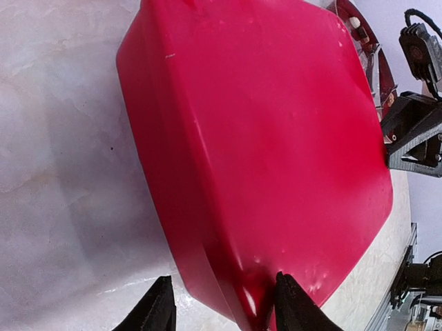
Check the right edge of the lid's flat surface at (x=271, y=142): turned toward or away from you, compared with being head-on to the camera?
away

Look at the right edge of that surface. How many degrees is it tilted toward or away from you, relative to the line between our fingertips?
away by 34 degrees

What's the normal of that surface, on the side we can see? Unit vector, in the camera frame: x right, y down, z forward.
[0.55, -0.12, -0.82]

